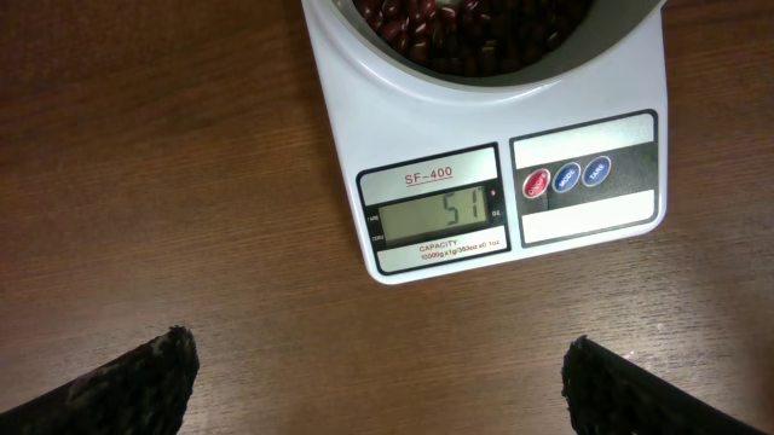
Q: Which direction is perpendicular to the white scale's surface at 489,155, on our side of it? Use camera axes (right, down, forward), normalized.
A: x=0.00, y=0.28, z=-0.96
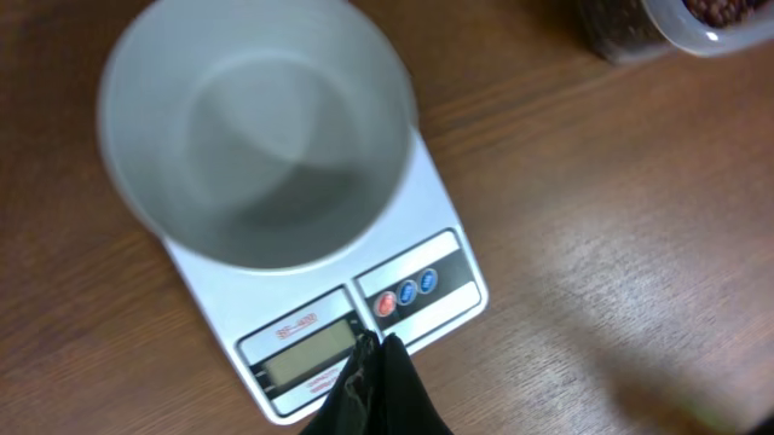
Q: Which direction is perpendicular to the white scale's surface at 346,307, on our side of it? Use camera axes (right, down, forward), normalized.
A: x=0.25, y=0.10, z=-0.96
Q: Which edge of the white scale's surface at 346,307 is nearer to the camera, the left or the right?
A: Left.
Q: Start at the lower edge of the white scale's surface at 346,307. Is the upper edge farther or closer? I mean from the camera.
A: Closer.
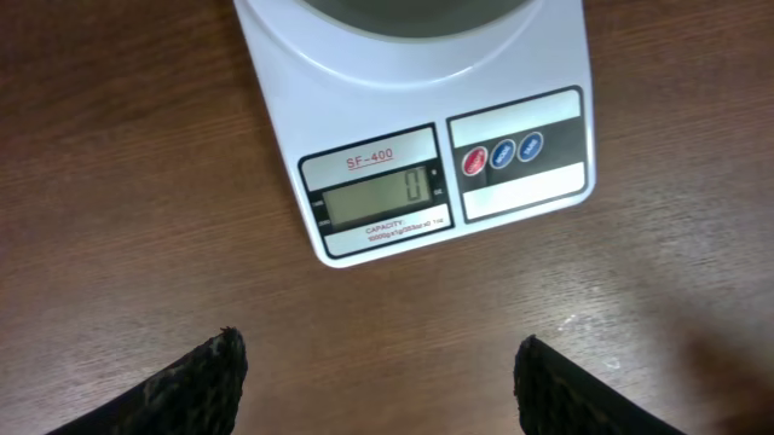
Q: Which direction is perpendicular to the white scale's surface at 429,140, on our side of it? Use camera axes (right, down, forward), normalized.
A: x=0.10, y=0.34, z=-0.94
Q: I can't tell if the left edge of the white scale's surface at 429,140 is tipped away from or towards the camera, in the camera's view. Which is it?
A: Towards.
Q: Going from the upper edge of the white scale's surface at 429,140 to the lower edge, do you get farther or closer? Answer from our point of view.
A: Farther.
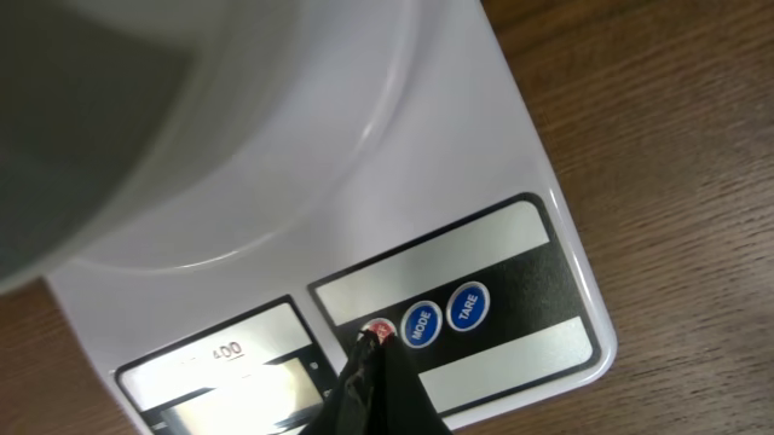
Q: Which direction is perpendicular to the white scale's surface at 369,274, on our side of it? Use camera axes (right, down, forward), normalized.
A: x=-0.09, y=0.22, z=-0.97
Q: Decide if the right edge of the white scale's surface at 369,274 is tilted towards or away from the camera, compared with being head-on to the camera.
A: Towards.
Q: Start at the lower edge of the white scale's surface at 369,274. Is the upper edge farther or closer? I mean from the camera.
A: Closer.
